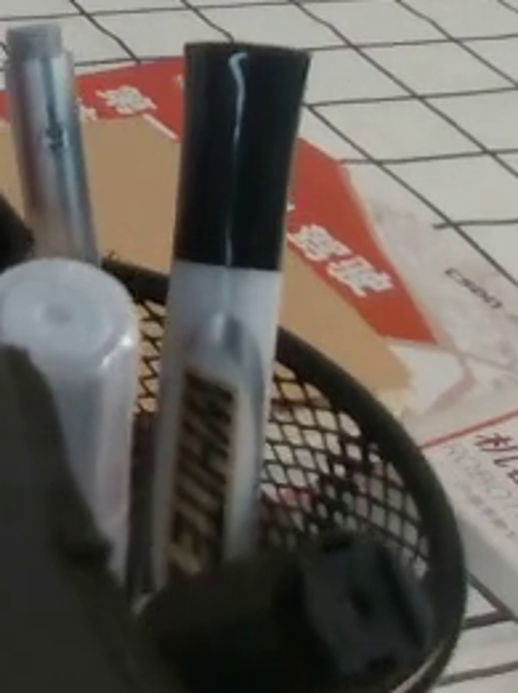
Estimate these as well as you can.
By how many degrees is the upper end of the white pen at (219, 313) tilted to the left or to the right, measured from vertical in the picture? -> To the right by 5 degrees
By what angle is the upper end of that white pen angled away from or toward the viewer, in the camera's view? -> Toward the viewer by 8 degrees
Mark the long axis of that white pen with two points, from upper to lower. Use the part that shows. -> (243, 43) and (195, 592)
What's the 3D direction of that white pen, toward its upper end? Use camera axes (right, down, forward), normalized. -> (0.11, -0.98, -0.15)
